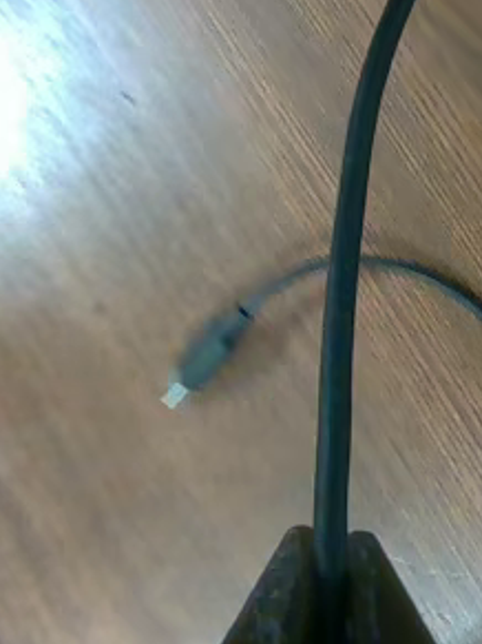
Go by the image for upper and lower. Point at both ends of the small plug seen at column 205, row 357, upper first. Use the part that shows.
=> column 242, row 308 and column 167, row 406
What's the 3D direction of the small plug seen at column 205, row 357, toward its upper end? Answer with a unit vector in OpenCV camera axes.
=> (0.57, -0.74, -0.35)
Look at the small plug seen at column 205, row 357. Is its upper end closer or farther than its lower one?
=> closer
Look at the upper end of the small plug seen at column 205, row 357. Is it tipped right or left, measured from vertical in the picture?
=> right
